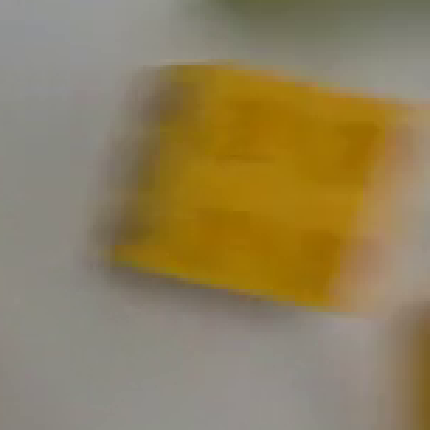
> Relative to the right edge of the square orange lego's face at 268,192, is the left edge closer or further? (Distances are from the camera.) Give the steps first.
Normal (right, down, forward): (0.43, 0.07, -0.90)
Result: closer
